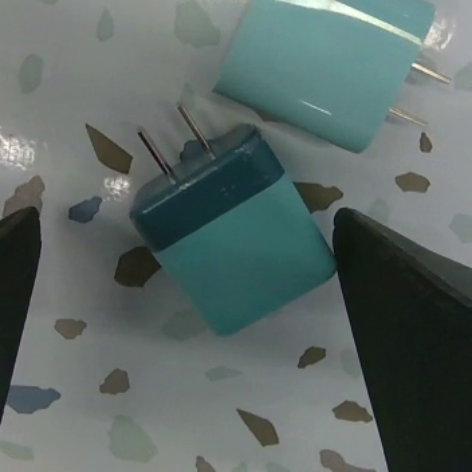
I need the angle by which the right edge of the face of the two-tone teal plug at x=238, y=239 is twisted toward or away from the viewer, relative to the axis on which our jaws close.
away from the viewer by 1 degree

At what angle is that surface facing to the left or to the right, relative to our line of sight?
to the right by 6 degrees

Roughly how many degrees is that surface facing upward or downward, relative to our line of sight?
downward by 22 degrees

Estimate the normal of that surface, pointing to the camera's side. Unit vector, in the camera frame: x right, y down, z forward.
x=0.09, y=0.36, z=-0.93

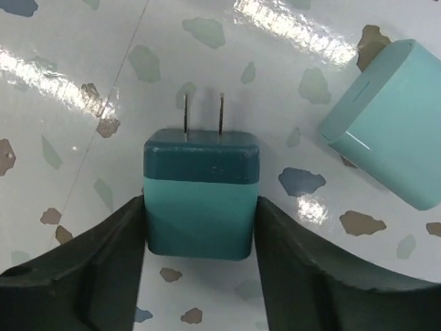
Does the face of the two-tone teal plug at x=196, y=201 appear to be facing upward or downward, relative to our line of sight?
downward

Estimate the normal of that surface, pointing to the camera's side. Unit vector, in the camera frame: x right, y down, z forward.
x=-0.04, y=0.34, z=-0.94

